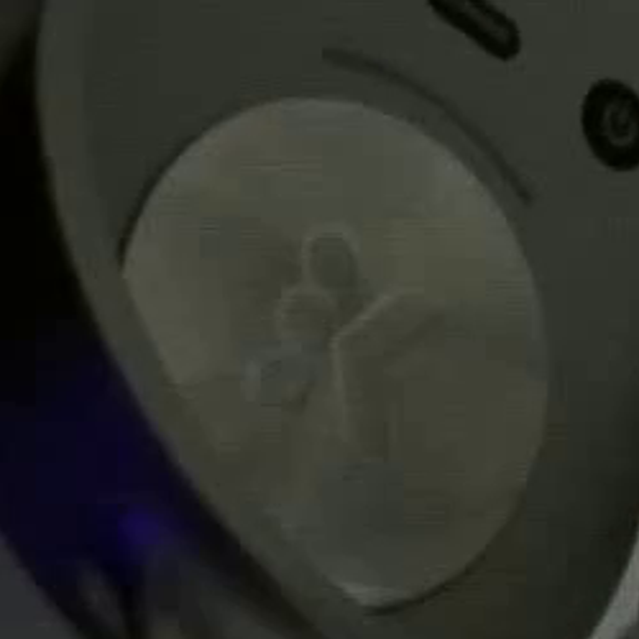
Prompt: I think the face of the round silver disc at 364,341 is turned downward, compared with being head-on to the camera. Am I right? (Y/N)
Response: N

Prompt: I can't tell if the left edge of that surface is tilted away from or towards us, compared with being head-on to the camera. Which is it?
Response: towards

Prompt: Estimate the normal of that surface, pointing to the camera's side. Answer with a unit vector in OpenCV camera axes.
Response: [0.48, -0.14, -0.87]

